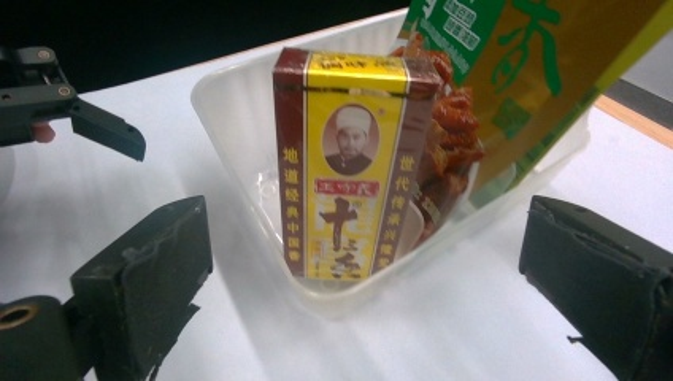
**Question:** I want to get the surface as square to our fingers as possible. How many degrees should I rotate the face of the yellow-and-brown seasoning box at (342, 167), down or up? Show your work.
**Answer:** Normal (right, down, forward): [-0.05, 0.64, -0.77]
Fingers: [-0.01, -0.31, 0.95]
Result: turn it up by 22 deg

